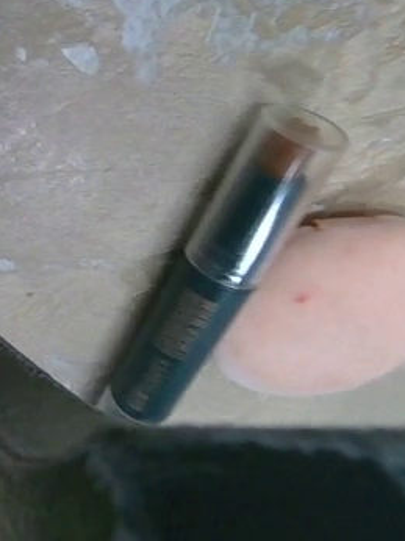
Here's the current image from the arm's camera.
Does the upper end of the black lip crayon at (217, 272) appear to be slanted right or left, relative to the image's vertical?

right

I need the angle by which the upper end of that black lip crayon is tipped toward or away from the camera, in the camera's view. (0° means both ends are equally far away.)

toward by 31°

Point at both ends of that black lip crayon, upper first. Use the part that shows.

(316, 114) and (122, 422)

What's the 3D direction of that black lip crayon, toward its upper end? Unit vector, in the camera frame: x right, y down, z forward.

(0.44, -0.75, -0.49)

